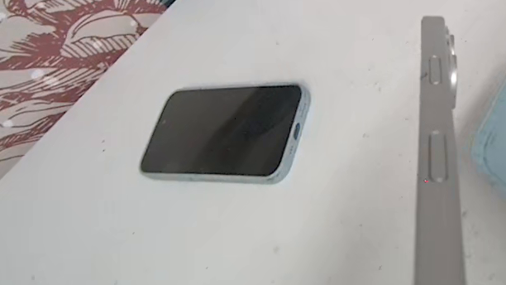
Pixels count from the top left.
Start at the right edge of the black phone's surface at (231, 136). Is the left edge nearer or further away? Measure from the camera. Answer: Further away
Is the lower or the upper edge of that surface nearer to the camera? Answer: The lower edge
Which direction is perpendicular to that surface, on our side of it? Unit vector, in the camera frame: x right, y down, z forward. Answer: x=-0.61, y=-0.42, z=-0.67
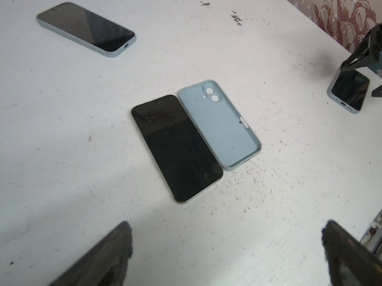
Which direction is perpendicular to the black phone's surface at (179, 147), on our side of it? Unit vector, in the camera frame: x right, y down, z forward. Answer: x=0.12, y=-0.48, z=-0.87
